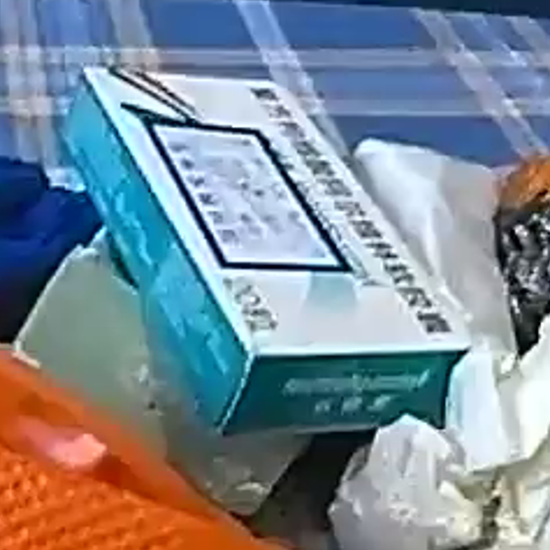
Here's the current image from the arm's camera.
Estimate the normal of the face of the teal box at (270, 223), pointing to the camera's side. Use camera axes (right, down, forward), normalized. [0.33, -0.77, -0.54]
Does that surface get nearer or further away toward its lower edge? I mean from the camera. Nearer.
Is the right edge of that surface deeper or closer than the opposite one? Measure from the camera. Deeper.
